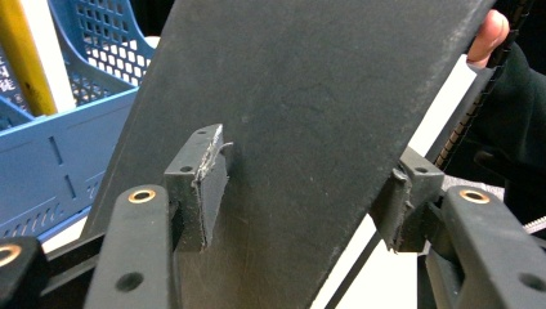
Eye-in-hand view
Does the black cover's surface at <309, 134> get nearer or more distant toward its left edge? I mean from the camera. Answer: More distant
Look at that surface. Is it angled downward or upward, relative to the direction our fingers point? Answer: Upward
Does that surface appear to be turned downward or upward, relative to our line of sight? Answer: Upward
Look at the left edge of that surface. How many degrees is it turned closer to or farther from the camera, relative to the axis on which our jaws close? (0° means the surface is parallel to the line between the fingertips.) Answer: Farther from the camera by 38°
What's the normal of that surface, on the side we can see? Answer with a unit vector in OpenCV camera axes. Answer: x=-0.61, y=-0.11, z=-0.78
